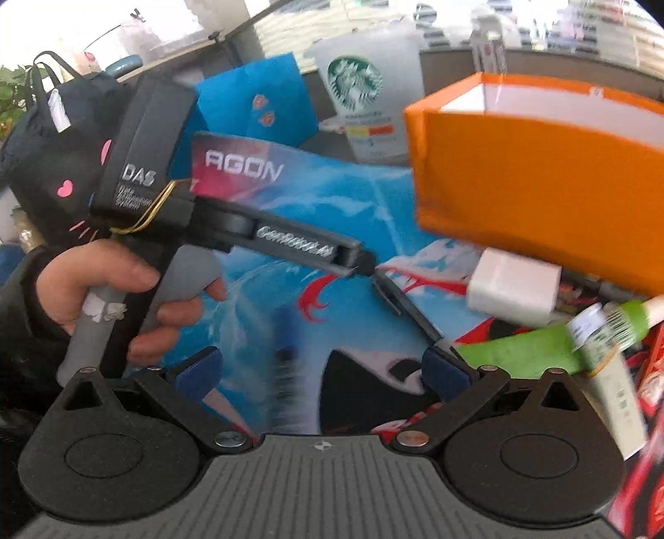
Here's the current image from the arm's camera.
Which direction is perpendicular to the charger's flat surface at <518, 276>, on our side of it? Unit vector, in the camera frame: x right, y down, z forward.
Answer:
x=-0.28, y=-0.73, z=-0.63
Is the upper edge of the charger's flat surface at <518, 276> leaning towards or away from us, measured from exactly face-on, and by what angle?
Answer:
46 deg away from us
